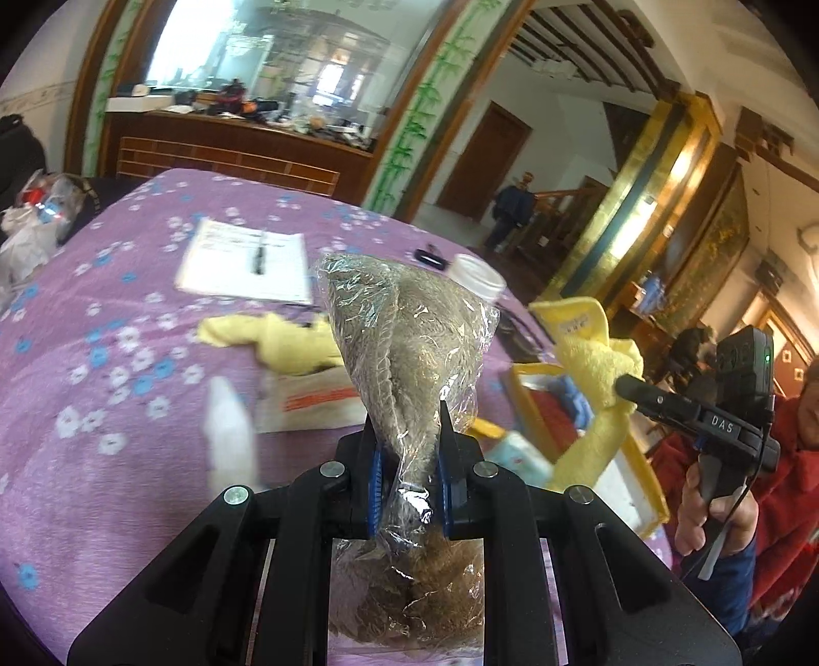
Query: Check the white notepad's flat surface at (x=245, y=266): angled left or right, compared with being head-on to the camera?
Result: Right
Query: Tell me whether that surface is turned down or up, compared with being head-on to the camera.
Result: Up
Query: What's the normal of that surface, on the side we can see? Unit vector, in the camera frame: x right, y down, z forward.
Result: [0.43, -0.72, -0.55]
